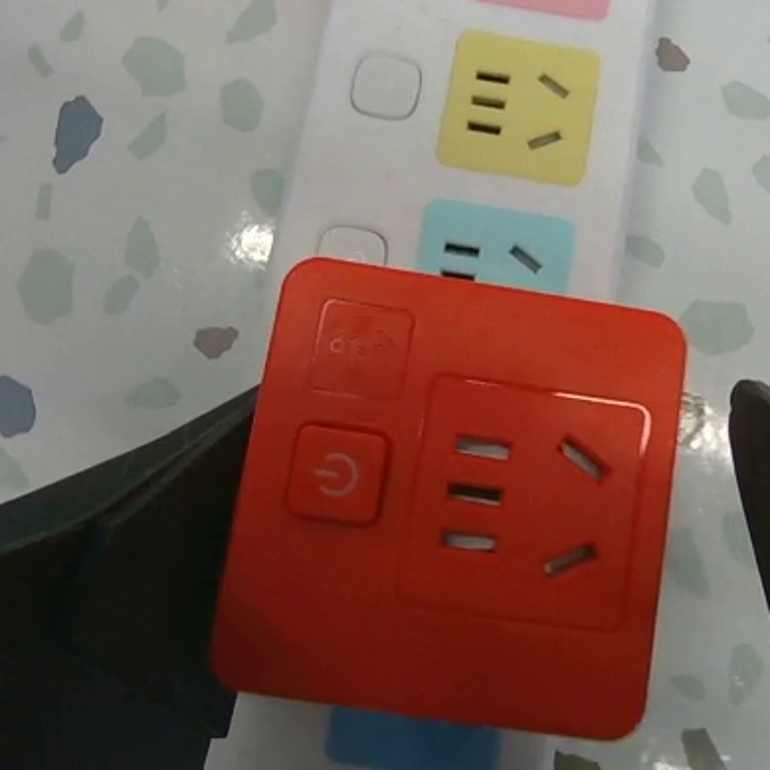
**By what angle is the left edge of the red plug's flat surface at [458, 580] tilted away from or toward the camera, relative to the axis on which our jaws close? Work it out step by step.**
Normal (right, down, forward): x=-0.18, y=-0.10, z=-0.98
Line between the fingertips: x=0.99, y=0.01, z=-0.17
Result: 0°

